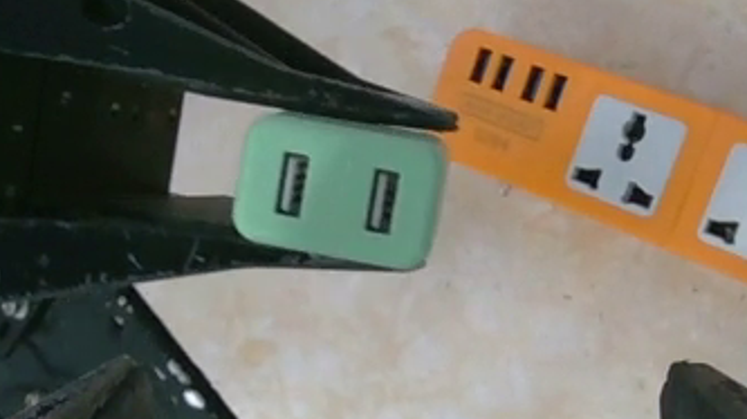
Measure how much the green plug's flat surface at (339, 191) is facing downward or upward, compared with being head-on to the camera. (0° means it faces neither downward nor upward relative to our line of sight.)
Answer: 5° downward
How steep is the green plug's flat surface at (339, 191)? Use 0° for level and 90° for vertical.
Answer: 27°
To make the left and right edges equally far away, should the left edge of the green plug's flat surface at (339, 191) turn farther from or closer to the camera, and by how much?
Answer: Turn it 7° closer to the camera
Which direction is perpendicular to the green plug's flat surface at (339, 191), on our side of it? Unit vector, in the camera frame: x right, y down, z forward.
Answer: [-0.09, 0.10, -0.99]
